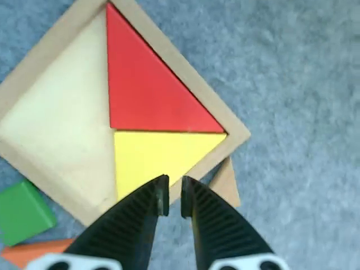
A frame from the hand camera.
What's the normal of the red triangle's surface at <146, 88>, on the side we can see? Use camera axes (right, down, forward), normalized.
[0.01, 0.23, -0.97]
